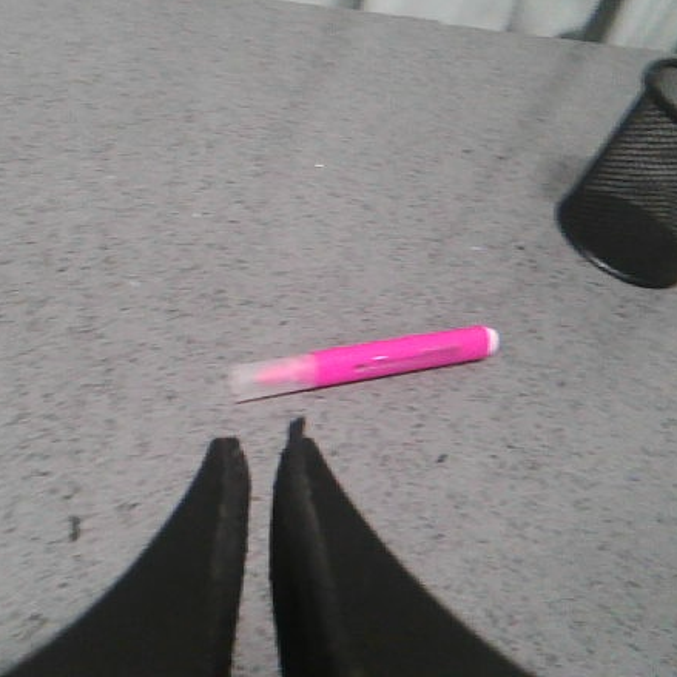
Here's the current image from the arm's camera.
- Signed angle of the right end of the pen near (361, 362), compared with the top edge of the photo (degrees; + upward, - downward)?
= 10
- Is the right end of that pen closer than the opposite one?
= No
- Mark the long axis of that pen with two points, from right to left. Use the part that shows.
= (499, 337) and (230, 386)
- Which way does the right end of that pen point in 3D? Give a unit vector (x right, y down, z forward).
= (0.89, -0.15, 0.44)
